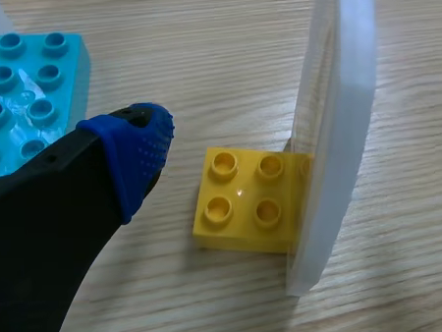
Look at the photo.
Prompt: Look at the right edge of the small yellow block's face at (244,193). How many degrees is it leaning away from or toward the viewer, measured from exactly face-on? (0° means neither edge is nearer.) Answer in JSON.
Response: {"direction": "none", "degrees": 0}

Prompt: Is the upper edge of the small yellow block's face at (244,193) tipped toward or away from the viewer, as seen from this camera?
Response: away

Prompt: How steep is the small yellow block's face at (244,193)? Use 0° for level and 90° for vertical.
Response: 2°

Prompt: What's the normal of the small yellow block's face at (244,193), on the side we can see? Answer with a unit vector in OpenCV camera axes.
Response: x=-0.06, y=-0.38, z=-0.92

